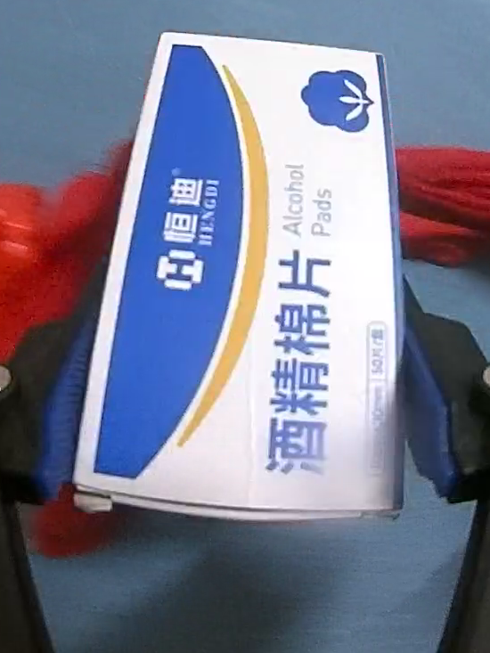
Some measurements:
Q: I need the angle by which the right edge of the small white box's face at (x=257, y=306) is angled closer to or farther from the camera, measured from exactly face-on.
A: farther from the camera by 5 degrees
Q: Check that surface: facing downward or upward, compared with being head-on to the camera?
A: upward
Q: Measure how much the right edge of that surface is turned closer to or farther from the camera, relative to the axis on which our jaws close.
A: farther from the camera by 3 degrees
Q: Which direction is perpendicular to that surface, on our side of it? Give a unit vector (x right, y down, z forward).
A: [0.07, -0.27, -0.96]
